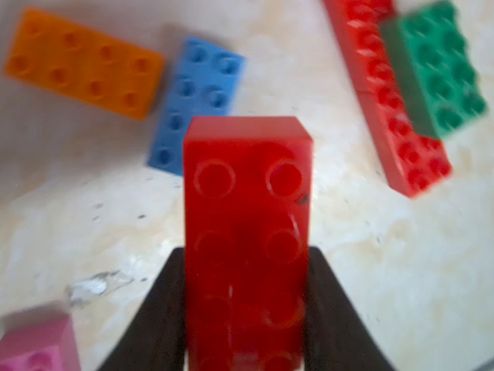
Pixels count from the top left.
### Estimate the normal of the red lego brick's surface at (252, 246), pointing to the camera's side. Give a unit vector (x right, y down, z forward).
(0.07, 0.37, -0.93)

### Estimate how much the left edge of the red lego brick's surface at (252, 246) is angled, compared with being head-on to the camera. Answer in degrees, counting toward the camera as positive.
6

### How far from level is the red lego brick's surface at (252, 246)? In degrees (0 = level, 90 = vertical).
8 degrees

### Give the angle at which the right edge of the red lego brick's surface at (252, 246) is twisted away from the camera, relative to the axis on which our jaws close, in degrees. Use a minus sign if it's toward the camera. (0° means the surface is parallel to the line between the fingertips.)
3

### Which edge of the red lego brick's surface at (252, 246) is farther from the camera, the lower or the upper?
lower

